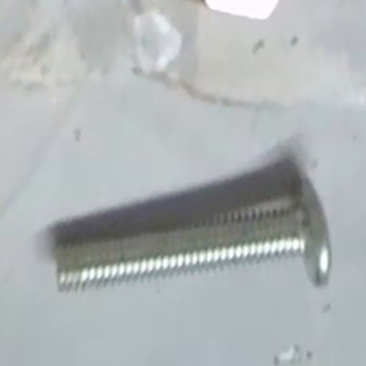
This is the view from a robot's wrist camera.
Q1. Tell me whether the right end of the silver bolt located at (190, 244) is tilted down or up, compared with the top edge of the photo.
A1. Up

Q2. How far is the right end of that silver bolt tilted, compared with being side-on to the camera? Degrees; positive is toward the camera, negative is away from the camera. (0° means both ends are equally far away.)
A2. -7

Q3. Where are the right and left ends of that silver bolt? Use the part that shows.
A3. (325, 218) and (55, 270)

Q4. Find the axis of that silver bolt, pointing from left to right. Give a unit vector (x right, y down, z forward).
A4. x=0.98, y=-0.16, z=0.12

